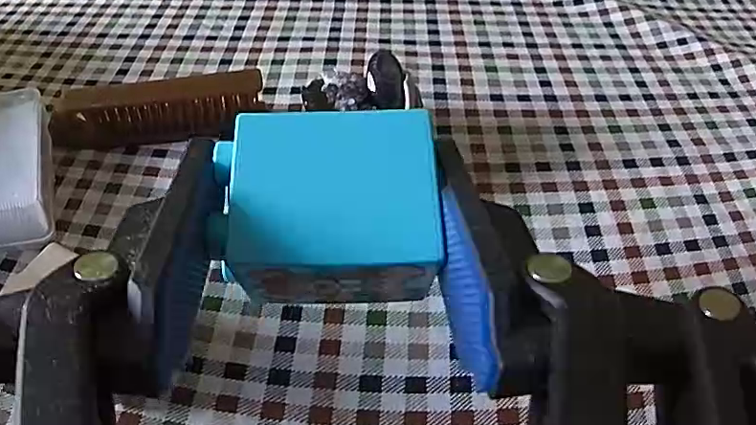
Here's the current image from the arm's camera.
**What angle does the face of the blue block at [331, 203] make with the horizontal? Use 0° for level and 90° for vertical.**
20°

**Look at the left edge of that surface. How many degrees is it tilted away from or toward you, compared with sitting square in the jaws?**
5° away

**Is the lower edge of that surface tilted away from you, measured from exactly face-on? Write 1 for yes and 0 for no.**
0

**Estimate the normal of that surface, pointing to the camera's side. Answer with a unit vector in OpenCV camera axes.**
x=0.01, y=-0.37, z=-0.93

